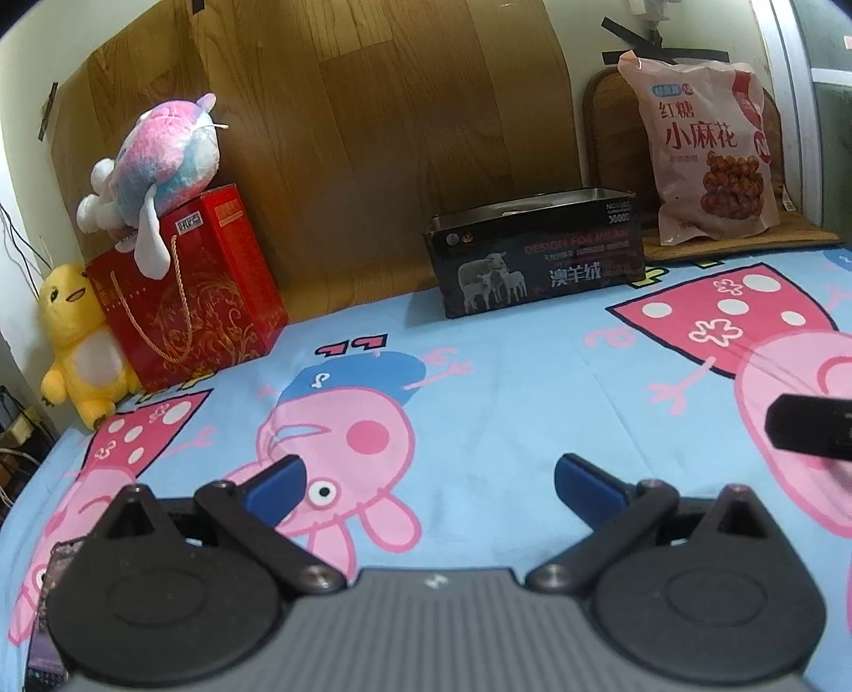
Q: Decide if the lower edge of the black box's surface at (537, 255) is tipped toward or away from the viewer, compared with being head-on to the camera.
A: Away.
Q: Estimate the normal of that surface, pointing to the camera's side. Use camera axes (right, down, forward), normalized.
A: (-0.06, 0.43, -0.90)
